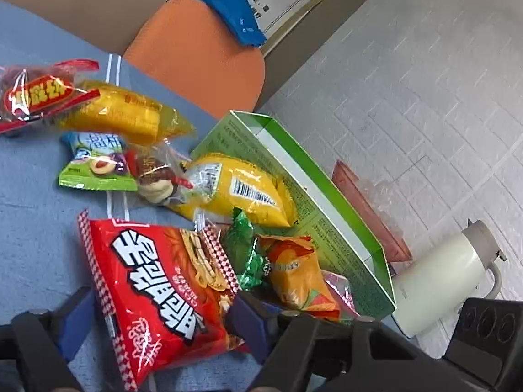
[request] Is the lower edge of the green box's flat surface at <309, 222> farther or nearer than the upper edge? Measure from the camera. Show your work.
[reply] Normal (right, down, forward): (-0.26, 0.20, -0.94)
Result: farther
